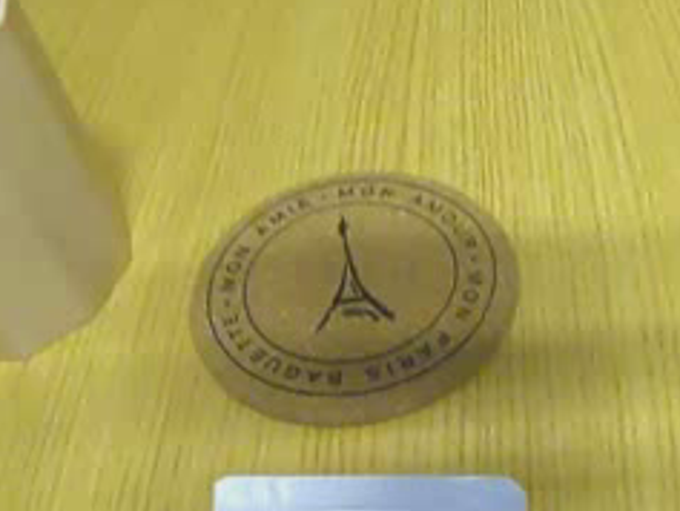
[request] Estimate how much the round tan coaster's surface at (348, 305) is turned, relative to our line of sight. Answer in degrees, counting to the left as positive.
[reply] 13
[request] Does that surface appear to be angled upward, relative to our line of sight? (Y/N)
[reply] Y
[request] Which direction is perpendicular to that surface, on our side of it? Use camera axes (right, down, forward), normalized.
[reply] [-0.19, -0.65, -0.74]
